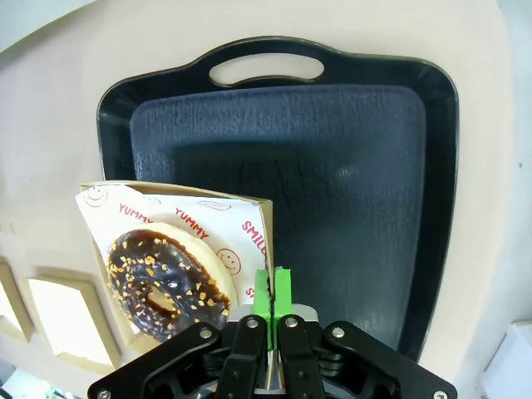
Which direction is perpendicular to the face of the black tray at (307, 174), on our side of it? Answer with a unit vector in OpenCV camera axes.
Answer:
[-0.12, 0.27, -0.95]
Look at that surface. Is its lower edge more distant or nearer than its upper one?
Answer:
More distant
